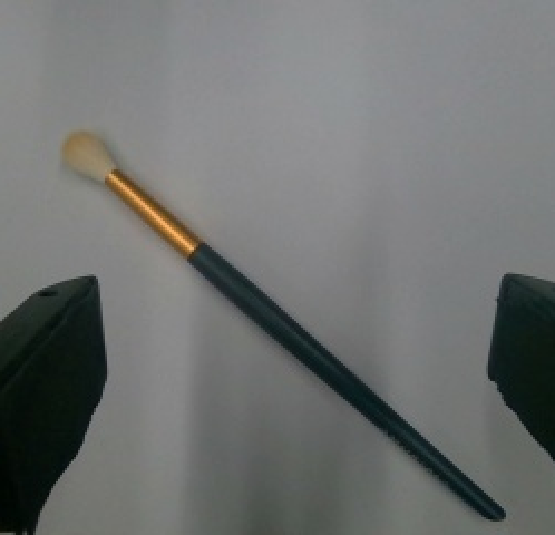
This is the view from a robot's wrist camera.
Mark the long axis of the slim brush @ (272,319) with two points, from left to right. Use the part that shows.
(66,138) and (501,519)

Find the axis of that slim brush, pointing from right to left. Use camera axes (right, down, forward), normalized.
(-0.76, -0.65, 0.08)

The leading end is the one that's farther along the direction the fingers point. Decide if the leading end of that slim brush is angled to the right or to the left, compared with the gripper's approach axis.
left

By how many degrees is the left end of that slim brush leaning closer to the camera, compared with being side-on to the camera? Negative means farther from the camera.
-1

